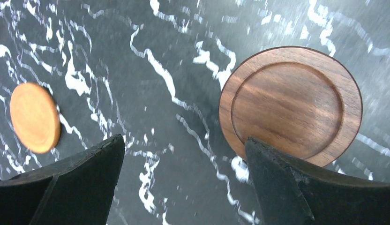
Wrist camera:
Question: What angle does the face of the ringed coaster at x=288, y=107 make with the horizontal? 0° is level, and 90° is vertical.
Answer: 3 degrees

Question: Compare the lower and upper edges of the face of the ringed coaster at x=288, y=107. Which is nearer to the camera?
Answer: upper

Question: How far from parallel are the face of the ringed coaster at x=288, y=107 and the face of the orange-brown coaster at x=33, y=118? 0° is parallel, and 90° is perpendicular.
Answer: 2 degrees

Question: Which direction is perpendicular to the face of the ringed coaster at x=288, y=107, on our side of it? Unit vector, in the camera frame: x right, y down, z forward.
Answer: x=-0.33, y=0.21, z=-0.92

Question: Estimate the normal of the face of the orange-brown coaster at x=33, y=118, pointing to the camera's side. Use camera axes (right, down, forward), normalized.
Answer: x=-0.34, y=0.17, z=-0.93

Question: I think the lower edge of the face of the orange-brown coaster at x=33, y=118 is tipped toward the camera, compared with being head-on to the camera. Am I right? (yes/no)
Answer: no

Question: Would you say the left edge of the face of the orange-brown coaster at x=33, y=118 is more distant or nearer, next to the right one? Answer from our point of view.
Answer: more distant

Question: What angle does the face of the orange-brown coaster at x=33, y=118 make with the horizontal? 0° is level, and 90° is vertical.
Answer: 1 degree

